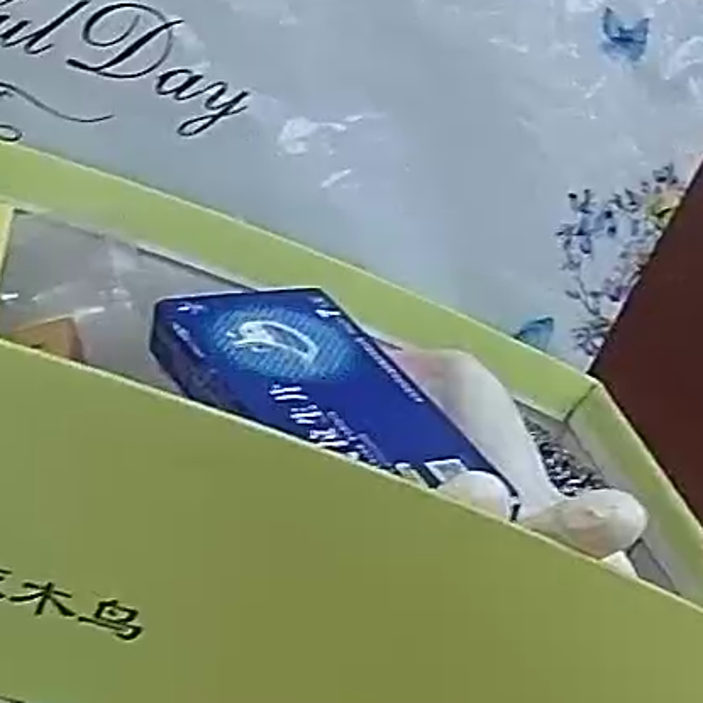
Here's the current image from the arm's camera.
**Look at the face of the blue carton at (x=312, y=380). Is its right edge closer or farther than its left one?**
Farther.

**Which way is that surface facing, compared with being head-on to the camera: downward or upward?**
Up.

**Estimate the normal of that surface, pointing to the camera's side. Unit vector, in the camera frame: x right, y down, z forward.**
x=0.21, y=-0.85, z=-0.49

